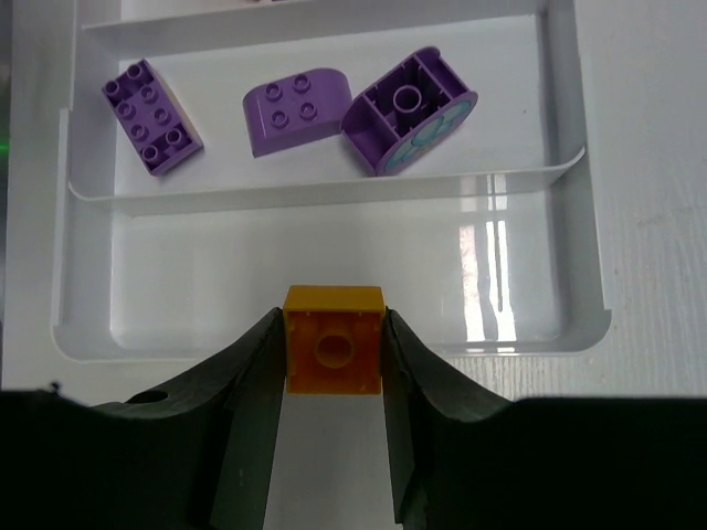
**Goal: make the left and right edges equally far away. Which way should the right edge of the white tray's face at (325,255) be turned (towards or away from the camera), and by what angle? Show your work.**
Normal (right, down, forward): x=-0.13, y=-0.09, z=-0.99
Result: turn it 11 degrees away from the camera

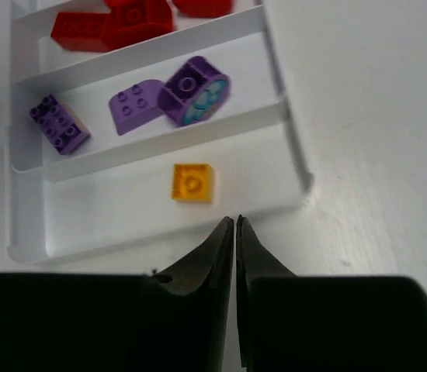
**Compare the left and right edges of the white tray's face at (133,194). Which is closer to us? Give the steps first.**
Normal (right, down, forward): x=-0.27, y=-0.20, z=-0.94
Result: the right edge

